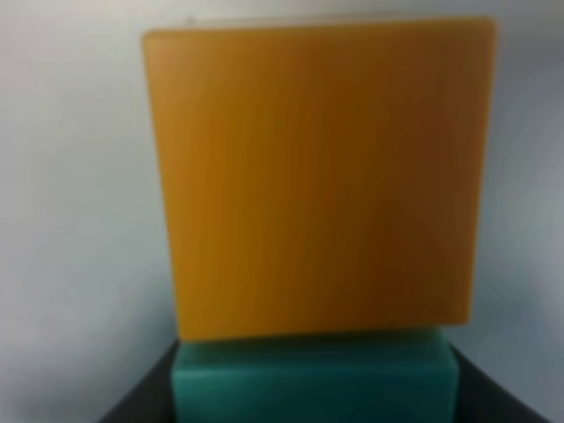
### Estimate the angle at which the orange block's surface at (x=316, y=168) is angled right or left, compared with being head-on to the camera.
5 deg right.

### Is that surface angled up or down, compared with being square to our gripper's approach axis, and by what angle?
0 deg.

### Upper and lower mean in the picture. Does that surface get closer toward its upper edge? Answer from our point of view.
Yes.

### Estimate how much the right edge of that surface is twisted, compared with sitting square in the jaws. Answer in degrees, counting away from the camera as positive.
0

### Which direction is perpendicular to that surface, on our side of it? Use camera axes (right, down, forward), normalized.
(0.01, 0.38, -0.93)

